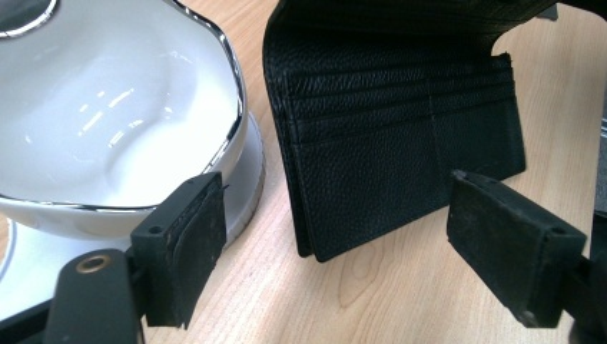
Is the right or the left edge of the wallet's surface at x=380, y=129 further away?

Right

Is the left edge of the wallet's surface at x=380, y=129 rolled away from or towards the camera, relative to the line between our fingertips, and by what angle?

Towards by 27°

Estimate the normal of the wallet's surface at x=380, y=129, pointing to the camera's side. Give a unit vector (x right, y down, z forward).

(0.45, -0.01, -0.89)

